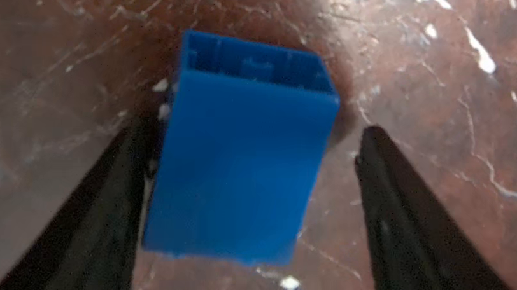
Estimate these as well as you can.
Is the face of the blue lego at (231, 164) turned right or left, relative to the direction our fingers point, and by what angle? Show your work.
Normal (right, down, forward): [0.12, 0.61, -0.78]
Fingers: [-0.01, -0.81, 0.58]
Result: Right by 7°.
